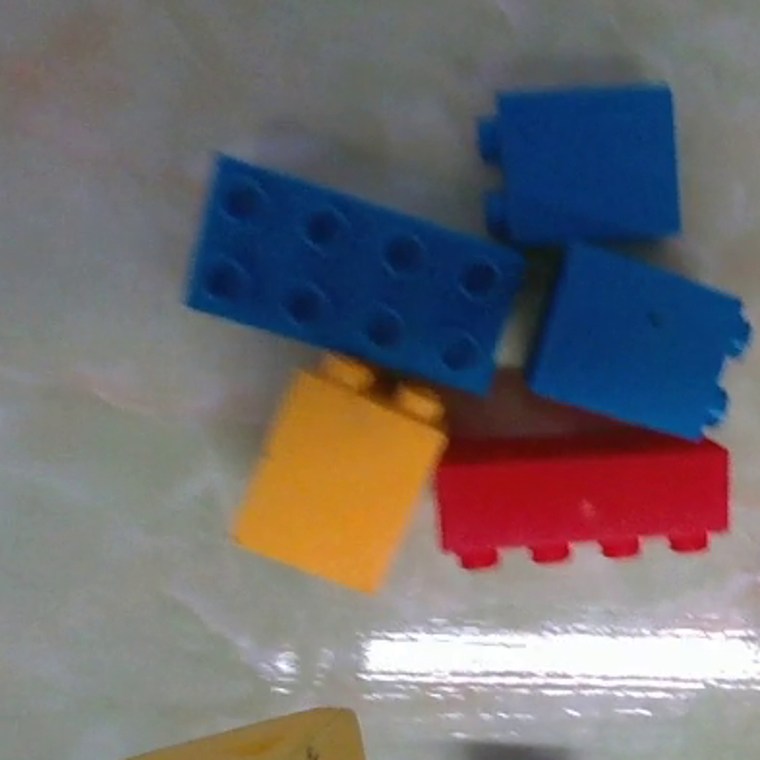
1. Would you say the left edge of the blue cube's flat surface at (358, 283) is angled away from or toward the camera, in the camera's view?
Away
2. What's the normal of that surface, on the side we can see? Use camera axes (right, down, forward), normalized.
(-0.13, 0.09, -0.99)
